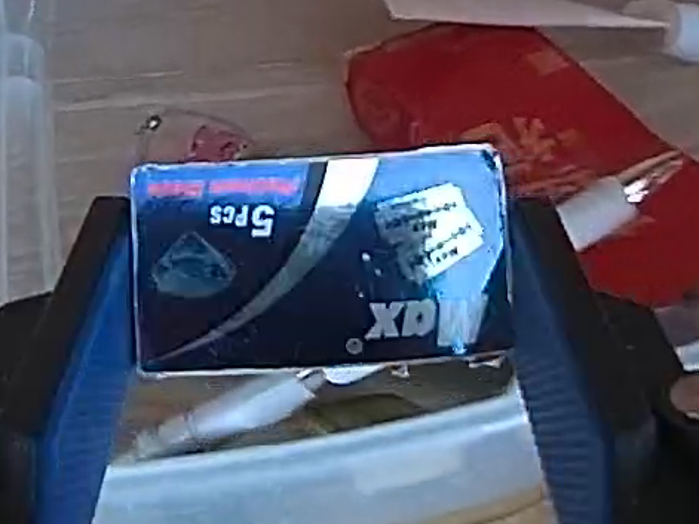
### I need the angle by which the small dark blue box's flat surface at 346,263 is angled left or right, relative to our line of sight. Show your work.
Normal (right, down, forward): [0.04, 0.02, -1.00]
Result: 2° right

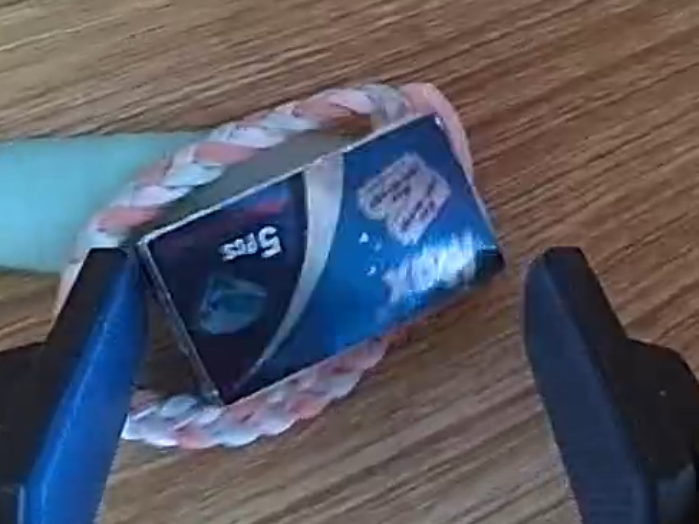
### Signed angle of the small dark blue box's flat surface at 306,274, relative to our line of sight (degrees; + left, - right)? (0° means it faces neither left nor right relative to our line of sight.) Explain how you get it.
Normal (right, down, forward): [0.27, 0.11, -0.96]
Result: -13

